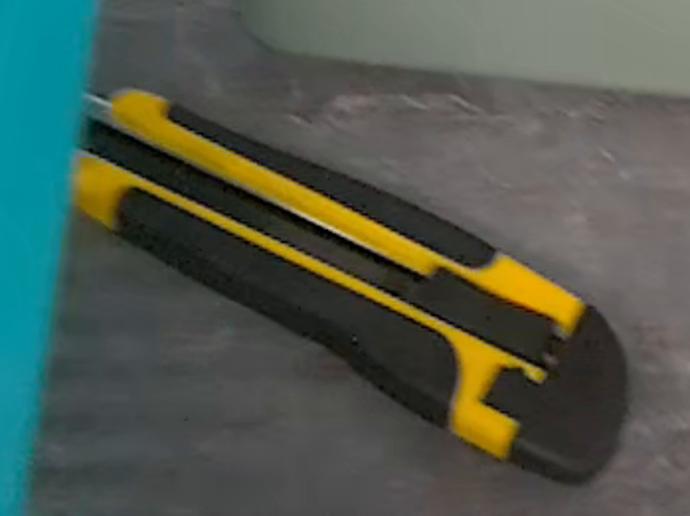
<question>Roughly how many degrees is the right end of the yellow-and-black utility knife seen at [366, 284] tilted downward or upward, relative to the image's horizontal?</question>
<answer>downward by 30 deg</answer>
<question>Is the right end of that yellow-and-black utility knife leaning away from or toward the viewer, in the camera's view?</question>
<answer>toward the viewer</answer>
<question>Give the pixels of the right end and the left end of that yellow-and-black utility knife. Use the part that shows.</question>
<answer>[626, 431] and [79, 121]</answer>
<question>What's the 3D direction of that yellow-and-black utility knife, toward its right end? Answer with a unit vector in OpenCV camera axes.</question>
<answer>x=0.80, y=0.47, z=-0.37</answer>
